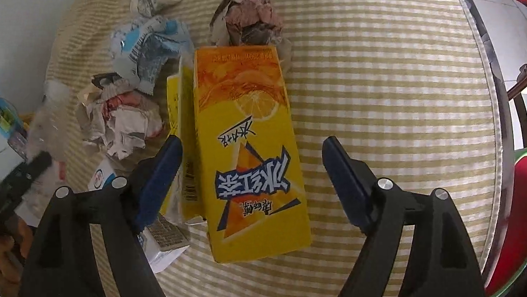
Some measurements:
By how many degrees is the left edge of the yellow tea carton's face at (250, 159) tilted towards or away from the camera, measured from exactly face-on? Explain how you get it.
Normal (right, down, forward): [0.10, -0.16, -0.98]
Result: 3 deg towards
